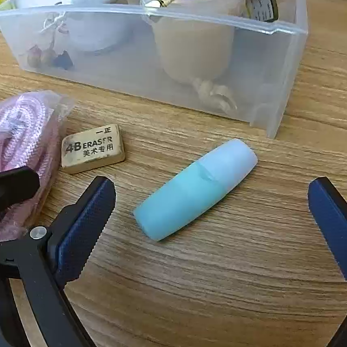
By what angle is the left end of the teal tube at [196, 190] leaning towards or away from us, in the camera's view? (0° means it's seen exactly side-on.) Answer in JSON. {"direction": "towards", "degrees": 11}
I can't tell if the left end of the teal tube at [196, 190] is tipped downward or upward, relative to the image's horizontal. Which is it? Down.
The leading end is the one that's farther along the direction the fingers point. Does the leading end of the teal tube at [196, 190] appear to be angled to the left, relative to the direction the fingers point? No.
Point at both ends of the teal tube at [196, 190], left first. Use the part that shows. [143, 232] and [249, 146]
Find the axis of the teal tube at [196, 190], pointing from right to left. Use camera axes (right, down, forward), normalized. [-0.78, 0.60, -0.16]
